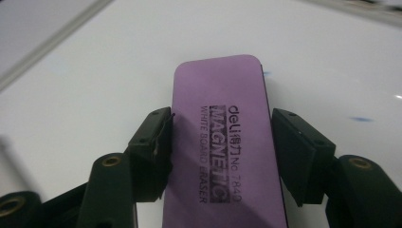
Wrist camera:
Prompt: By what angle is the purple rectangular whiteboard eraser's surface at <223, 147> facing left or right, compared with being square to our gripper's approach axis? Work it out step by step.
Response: Normal (right, down, forward): (-0.16, -0.40, -0.90)
Fingers: (-0.01, -0.31, 0.95)
Result: 13° left

